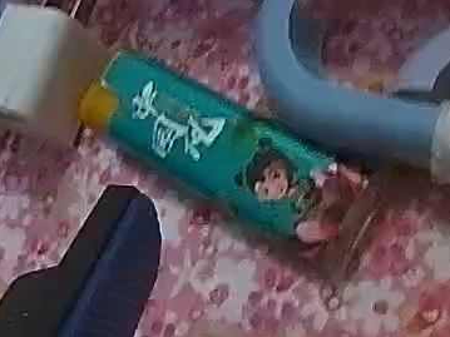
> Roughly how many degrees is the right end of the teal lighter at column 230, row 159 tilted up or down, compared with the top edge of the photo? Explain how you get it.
Ends: right column 367, row 237; left column 96, row 75
Result: down by 31°
